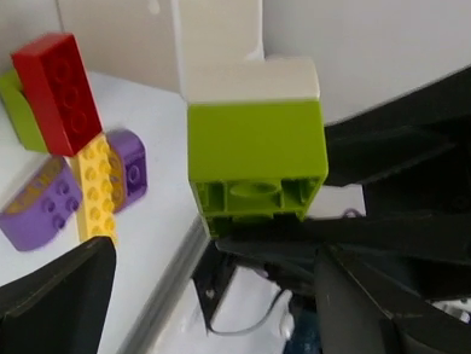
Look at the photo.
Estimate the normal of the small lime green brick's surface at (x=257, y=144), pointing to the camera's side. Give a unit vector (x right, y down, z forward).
[-0.03, -0.30, -0.95]
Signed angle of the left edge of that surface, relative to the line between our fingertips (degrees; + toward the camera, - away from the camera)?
-2
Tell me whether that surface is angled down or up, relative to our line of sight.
Up
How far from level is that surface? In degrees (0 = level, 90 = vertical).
74°
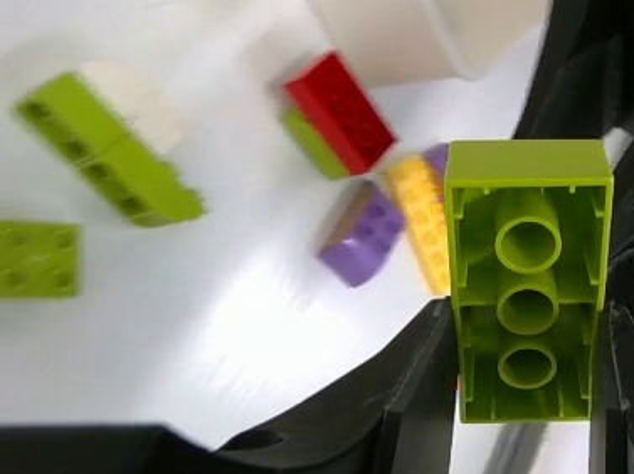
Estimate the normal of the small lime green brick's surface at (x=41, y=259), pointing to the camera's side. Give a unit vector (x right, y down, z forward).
[0.56, -0.14, -0.82]
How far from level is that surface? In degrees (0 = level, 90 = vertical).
2°
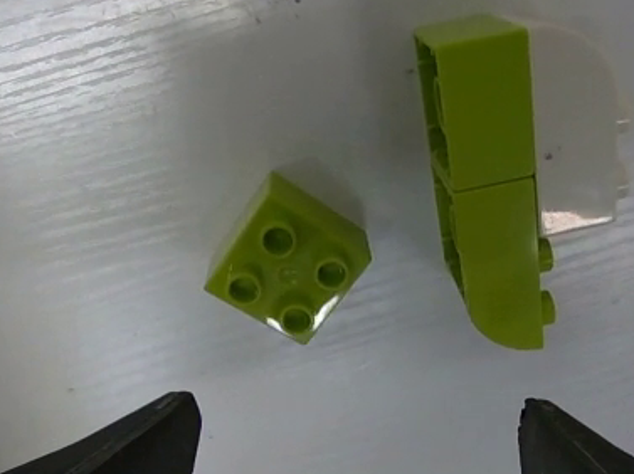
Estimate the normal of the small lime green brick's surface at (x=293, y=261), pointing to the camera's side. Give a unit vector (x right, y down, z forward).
[0.04, 0.34, -0.94]
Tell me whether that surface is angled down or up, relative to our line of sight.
Down
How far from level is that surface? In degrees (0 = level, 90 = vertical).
2°
